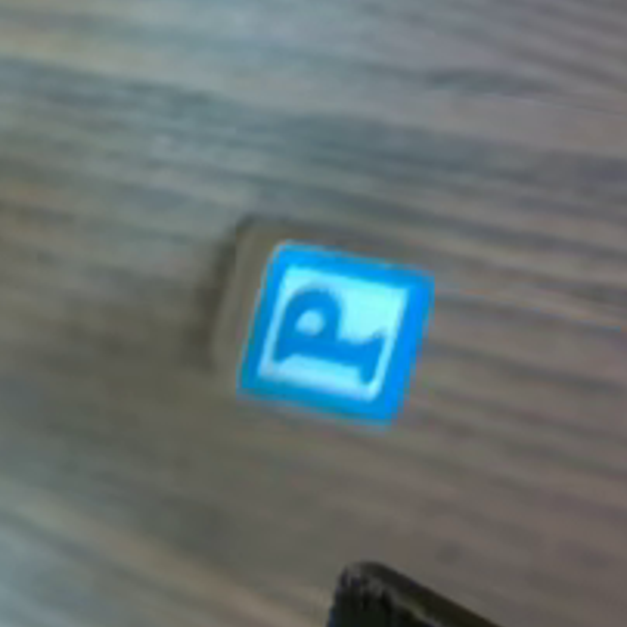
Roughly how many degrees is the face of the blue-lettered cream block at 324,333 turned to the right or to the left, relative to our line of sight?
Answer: to the right by 12 degrees
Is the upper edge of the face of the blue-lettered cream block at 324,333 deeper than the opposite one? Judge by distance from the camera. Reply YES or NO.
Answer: NO
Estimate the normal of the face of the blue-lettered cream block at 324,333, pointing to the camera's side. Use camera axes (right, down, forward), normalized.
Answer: [0.19, 0.23, -0.95]
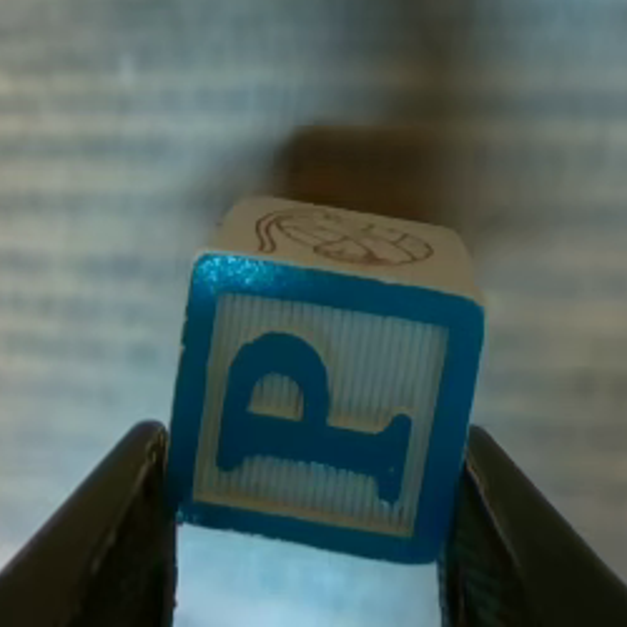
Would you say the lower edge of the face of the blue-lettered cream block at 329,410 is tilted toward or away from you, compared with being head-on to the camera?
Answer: away from me
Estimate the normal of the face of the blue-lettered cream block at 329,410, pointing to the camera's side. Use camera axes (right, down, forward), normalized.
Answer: [-0.07, 0.27, -0.96]
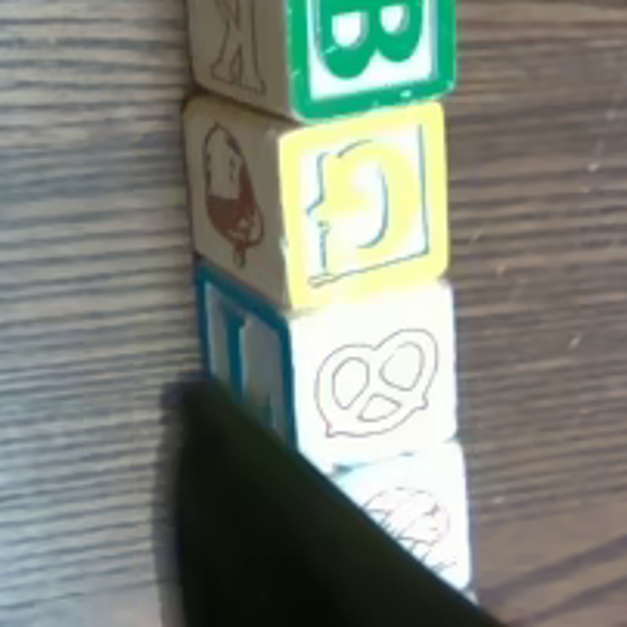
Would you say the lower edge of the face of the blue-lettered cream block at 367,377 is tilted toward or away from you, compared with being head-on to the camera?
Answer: away from me
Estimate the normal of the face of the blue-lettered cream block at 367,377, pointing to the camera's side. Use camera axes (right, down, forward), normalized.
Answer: [0.53, 0.35, -0.77]
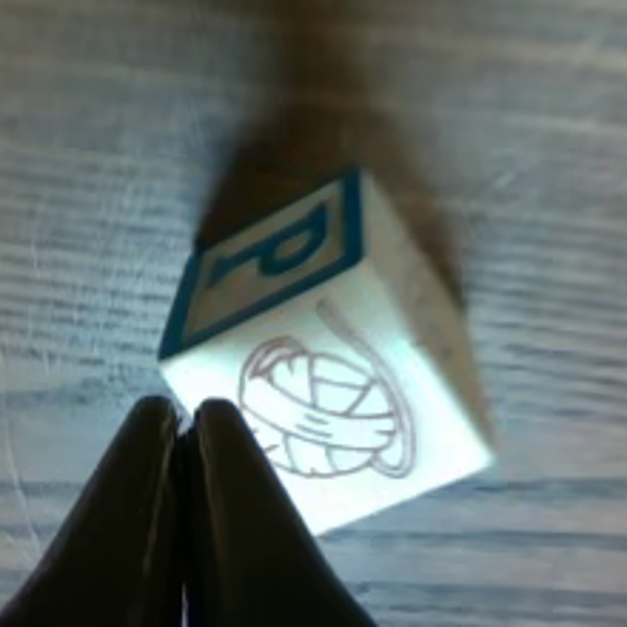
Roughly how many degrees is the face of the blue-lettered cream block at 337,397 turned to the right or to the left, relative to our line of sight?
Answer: to the right by 3 degrees
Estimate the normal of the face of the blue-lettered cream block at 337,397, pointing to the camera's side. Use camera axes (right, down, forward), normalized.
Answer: [0.03, 0.44, -0.90]
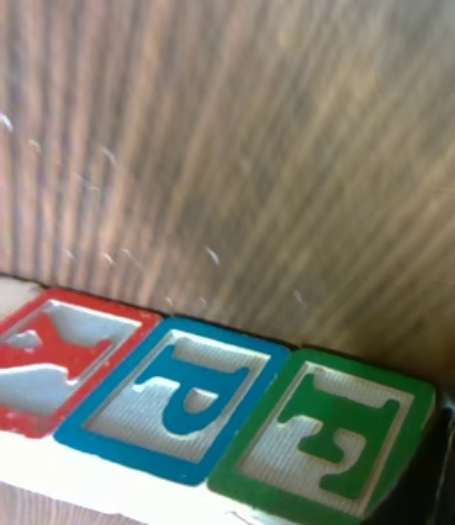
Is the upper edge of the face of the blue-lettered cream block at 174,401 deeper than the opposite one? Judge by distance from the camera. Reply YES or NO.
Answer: YES
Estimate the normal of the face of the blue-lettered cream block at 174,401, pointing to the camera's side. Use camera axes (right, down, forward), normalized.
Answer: [-0.30, -0.66, -0.69]
